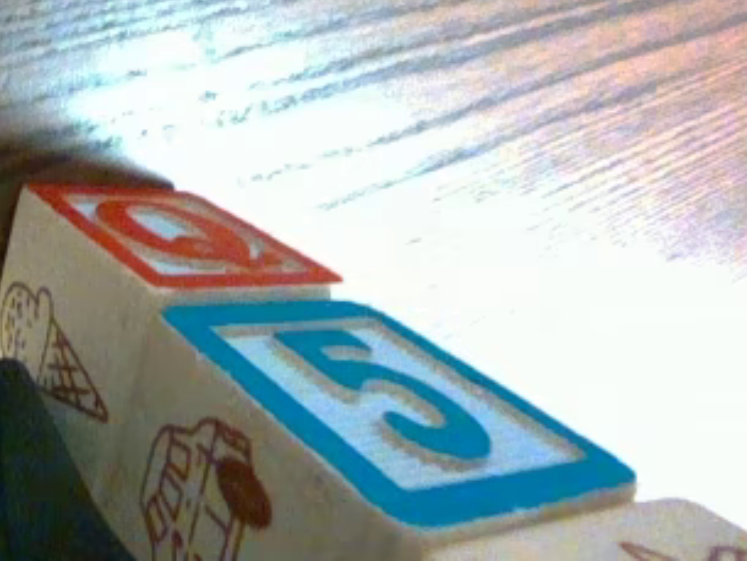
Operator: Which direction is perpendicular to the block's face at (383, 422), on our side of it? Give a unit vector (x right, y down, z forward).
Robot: x=0.29, y=-0.89, z=-0.34
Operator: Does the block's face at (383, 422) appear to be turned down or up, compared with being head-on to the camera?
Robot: Up
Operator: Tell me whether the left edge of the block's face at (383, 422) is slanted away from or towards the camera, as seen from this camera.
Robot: Towards the camera
